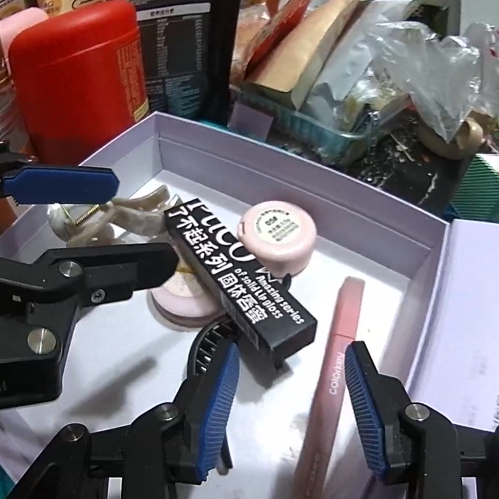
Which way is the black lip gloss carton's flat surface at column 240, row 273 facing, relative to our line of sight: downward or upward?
upward
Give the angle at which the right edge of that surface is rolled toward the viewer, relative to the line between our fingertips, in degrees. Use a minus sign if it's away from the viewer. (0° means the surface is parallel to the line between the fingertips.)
-3
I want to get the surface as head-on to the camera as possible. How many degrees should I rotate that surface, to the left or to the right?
turn it 4 degrees to the right
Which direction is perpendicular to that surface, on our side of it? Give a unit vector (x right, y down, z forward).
x=-0.03, y=-0.74, z=-0.67
